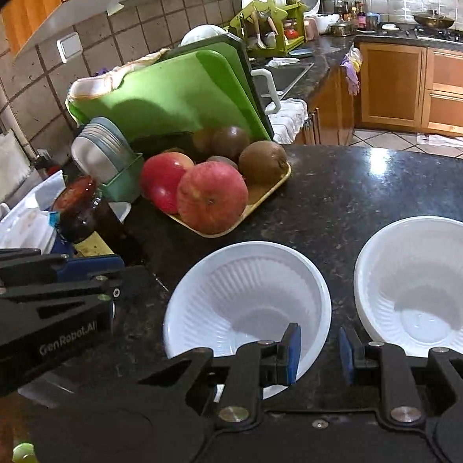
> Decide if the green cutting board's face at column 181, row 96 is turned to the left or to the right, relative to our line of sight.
To the left.
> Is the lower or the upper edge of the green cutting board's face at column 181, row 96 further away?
The lower edge.
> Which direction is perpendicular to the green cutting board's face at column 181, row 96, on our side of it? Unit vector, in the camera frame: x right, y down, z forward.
[-0.24, 0.93, -0.28]
